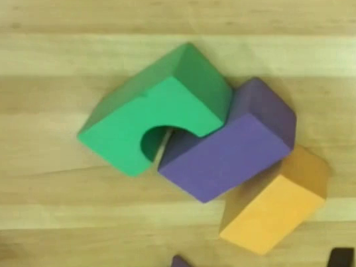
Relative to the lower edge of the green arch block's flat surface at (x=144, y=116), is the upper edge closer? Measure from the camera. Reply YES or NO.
YES
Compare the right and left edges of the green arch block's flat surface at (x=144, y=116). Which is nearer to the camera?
Right.
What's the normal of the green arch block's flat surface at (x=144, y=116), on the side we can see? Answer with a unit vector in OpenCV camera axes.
[-0.22, 0.63, -0.75]
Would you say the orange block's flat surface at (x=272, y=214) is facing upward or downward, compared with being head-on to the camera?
Down.
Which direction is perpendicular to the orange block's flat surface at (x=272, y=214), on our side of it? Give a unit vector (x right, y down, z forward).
[-0.20, 0.63, -0.76]
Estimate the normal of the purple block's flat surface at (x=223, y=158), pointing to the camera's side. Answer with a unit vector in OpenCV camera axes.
[-0.23, 0.59, -0.77]
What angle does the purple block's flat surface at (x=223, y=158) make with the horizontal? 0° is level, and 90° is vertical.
2°.
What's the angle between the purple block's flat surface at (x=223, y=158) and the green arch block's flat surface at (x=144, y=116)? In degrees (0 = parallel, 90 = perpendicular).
2°.
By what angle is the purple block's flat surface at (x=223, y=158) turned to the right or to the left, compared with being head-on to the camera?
13° left.
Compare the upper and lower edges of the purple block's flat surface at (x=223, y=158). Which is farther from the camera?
Lower.
